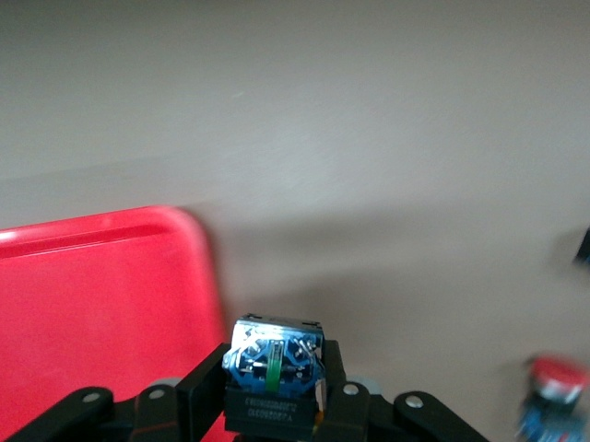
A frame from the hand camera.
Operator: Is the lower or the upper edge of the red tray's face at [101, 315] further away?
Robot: The lower edge
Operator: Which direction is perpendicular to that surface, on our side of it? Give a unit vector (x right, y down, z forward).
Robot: [-0.04, 0.08, -1.00]
